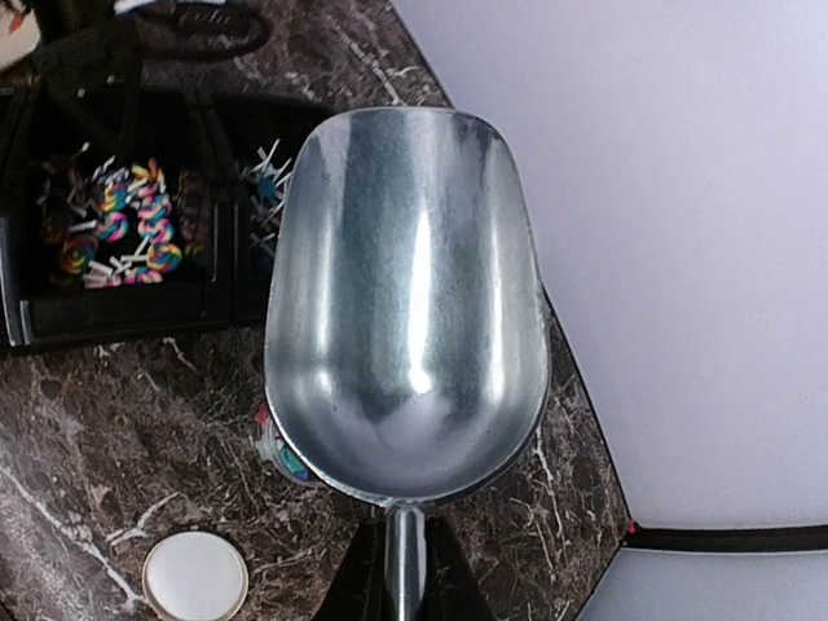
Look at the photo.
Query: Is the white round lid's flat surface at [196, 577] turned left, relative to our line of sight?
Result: No.
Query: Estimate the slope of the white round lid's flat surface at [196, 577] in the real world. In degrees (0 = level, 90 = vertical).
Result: 1°.
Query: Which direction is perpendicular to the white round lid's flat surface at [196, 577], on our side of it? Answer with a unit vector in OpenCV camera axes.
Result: x=0.59, y=-0.23, z=-0.77
